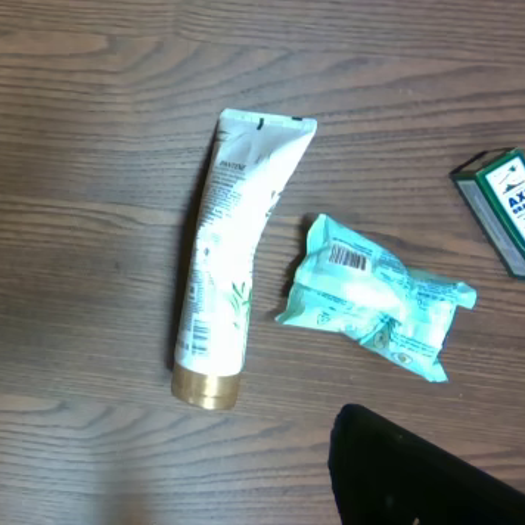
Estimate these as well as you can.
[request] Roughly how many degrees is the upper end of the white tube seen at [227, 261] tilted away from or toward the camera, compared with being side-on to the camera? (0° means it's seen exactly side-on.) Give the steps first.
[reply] Ends: upper [259, 113]; lower [196, 404]
Axis, lower to upper (right, down, forward): (0.21, -0.97, -0.09)
Result: Toward by 6°.
